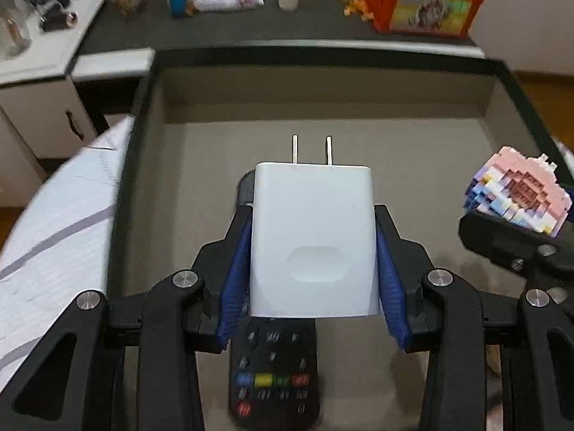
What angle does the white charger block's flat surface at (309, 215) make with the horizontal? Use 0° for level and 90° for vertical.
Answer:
7 degrees
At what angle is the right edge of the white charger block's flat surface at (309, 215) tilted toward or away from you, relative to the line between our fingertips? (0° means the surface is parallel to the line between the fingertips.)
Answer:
3 degrees away from me
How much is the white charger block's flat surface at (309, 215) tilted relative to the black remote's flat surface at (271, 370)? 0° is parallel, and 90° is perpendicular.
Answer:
4 degrees
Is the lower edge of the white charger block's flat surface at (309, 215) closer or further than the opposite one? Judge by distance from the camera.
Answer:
closer
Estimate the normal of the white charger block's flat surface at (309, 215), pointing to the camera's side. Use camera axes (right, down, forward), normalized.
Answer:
[0.01, -0.31, -0.95]
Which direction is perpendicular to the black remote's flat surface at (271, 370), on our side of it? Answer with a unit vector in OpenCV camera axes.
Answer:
[0.05, -0.37, -0.93]
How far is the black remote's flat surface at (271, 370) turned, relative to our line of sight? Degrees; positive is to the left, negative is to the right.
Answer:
0
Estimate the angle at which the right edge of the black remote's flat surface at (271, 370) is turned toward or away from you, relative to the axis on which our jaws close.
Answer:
5 degrees away from me
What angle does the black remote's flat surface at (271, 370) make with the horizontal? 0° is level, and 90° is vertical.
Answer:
3 degrees
